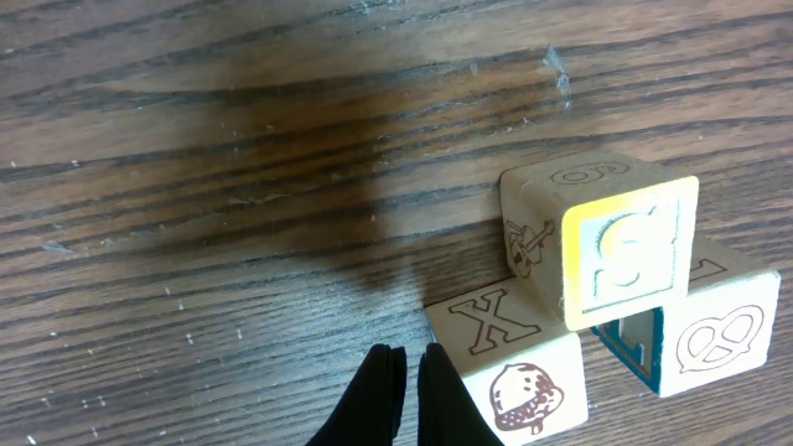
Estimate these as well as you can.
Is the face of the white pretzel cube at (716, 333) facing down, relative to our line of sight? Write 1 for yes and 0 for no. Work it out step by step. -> Normal (right, down, forward): x=0.15, y=0.34, z=-0.93
Result: 1
